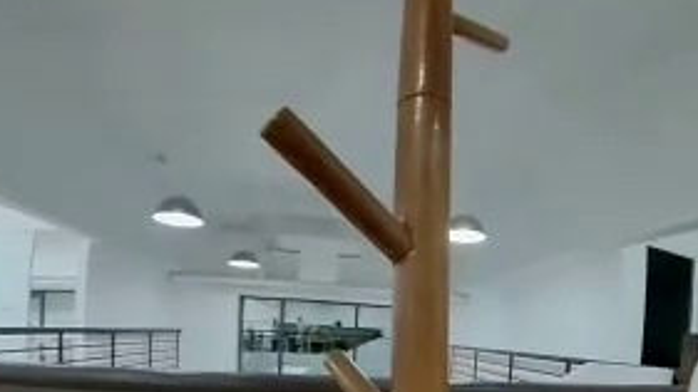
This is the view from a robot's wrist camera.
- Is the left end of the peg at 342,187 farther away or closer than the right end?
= closer
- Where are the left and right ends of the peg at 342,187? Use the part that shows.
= 271,118 and 408,254
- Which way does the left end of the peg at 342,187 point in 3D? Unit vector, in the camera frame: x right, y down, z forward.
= (-0.68, -0.67, -0.29)
